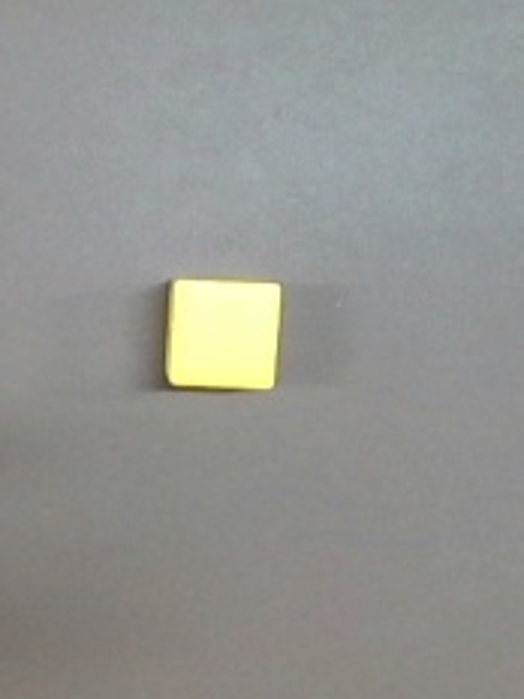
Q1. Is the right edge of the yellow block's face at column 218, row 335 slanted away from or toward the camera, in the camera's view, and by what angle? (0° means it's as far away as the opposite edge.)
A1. Away by 3 deg

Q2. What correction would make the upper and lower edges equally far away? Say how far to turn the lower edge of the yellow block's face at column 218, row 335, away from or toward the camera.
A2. Turn it toward the camera by 1 deg

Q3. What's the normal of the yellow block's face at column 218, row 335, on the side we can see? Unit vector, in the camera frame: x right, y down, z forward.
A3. [0.08, 0.03, -1.00]

